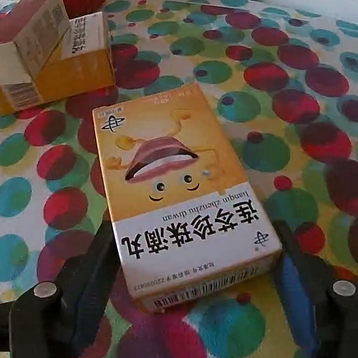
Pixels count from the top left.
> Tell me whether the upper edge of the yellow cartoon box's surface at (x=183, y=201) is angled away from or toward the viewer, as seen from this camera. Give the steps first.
Normal (right, down, forward): (-0.08, -0.54, -0.84)
Result: Away from the viewer
